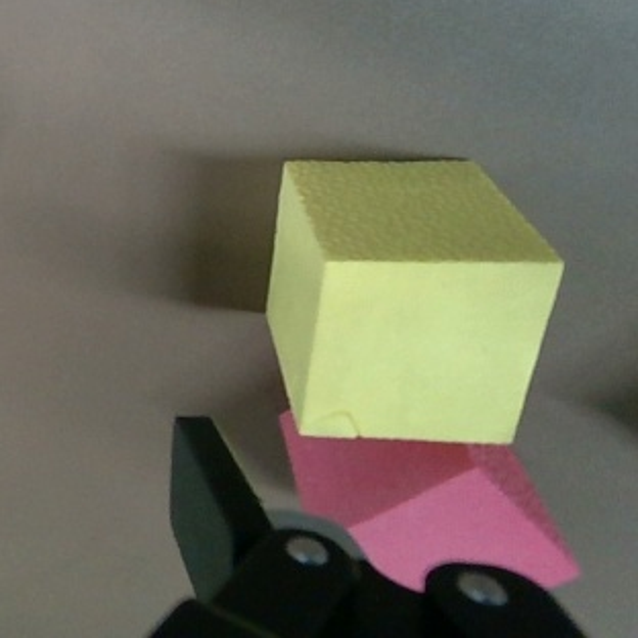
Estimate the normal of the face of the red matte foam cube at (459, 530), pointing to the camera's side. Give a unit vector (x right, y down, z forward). x=0.22, y=0.59, z=-0.78
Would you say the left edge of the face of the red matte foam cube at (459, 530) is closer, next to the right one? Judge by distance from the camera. yes
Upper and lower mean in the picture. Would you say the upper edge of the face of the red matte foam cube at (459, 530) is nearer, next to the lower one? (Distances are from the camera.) yes
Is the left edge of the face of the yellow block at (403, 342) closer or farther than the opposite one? closer
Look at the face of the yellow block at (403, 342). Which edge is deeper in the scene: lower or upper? lower
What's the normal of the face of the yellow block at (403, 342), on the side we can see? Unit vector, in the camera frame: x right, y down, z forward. x=0.20, y=0.58, z=-0.79
